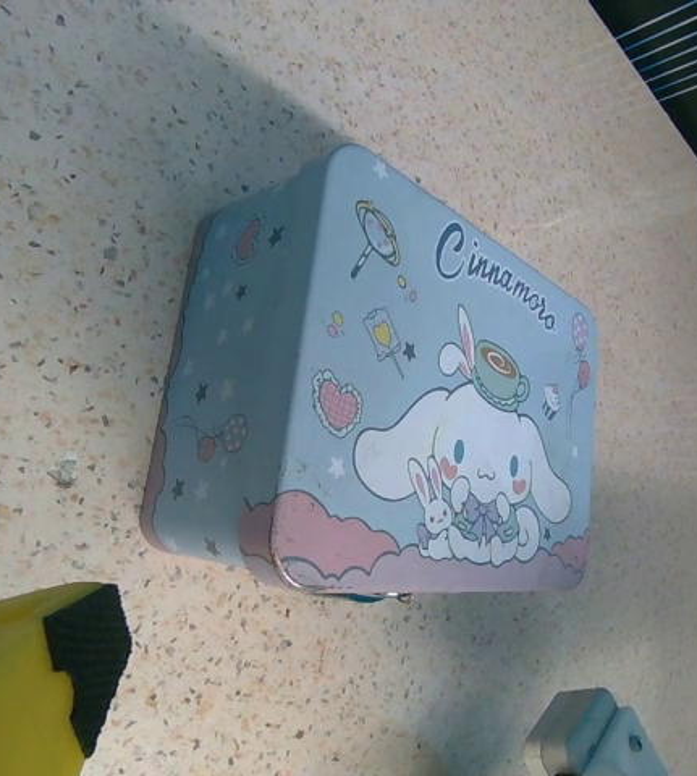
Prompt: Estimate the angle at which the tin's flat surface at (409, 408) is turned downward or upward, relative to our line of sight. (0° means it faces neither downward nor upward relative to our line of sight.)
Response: 4° upward.

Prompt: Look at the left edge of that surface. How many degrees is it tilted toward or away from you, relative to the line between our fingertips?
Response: 50° toward me.

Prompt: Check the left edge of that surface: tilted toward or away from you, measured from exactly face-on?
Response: Toward me.

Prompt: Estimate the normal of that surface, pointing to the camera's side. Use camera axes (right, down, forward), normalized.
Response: x=0.68, y=-0.06, z=-0.73

